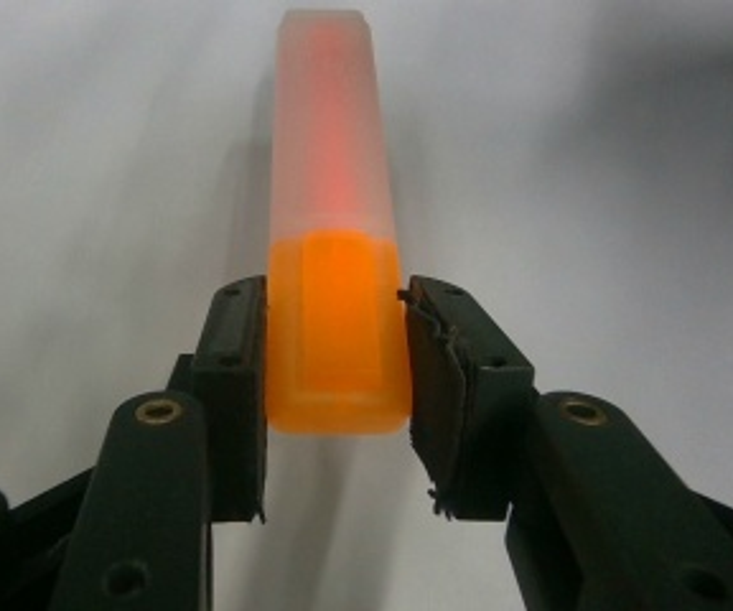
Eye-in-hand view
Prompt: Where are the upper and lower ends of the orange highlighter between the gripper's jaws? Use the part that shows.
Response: (x=317, y=9) and (x=346, y=433)

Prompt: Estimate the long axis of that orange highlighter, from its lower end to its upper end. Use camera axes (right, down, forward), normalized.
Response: [-0.08, -0.87, 0.49]

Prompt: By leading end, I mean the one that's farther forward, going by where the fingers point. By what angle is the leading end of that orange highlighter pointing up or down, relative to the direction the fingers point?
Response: Up by 43°.

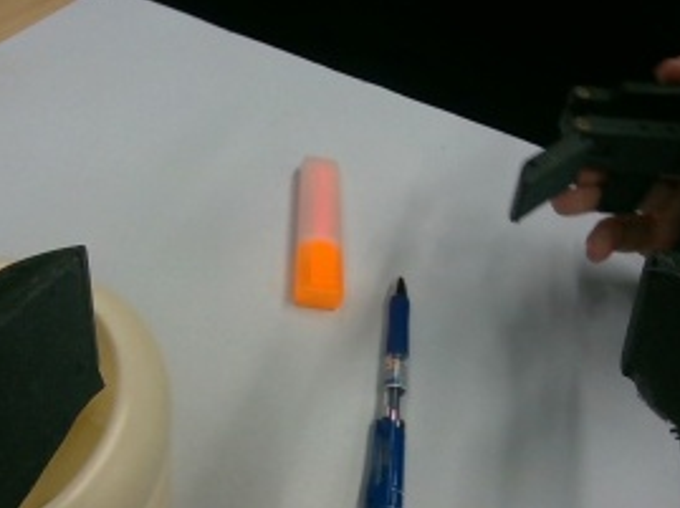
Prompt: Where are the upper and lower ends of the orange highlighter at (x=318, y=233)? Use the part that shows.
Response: (x=320, y=157) and (x=317, y=309)

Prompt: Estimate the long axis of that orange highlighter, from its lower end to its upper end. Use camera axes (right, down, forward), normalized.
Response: [-0.01, -0.75, 0.66]

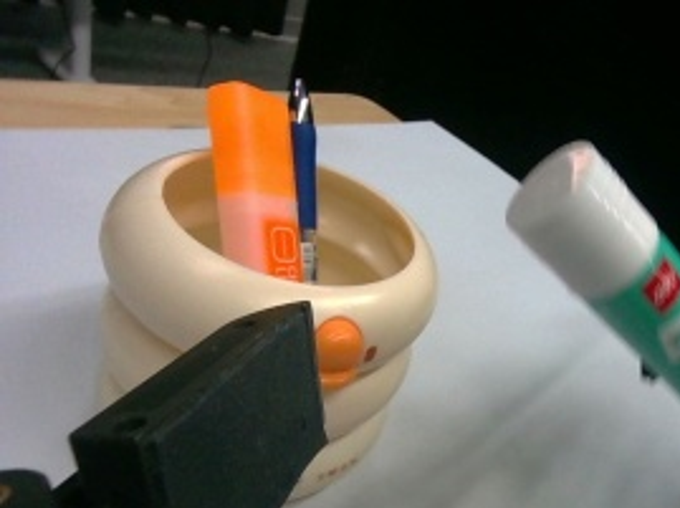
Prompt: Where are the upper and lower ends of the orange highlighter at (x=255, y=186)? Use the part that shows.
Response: (x=245, y=82) and (x=264, y=282)

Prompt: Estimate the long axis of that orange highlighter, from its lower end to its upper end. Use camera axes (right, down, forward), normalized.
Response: [-0.07, -0.99, 0.09]

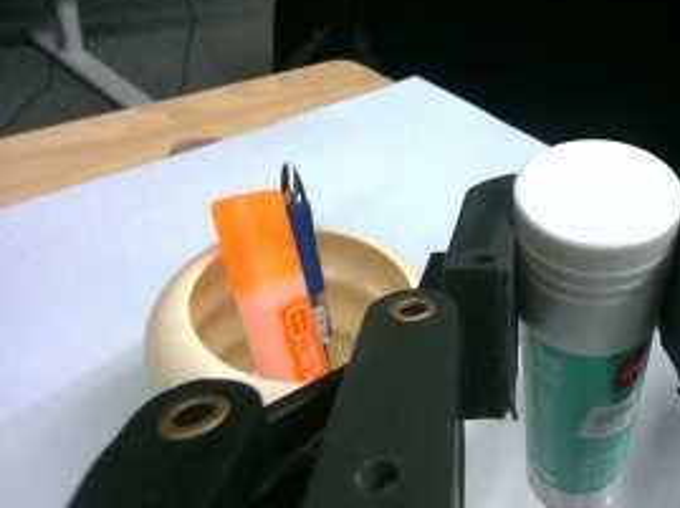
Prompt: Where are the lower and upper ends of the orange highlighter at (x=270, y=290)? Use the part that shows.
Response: (x=297, y=386) and (x=244, y=195)

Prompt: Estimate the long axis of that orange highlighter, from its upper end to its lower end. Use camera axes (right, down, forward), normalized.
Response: [0.25, 0.96, 0.08]

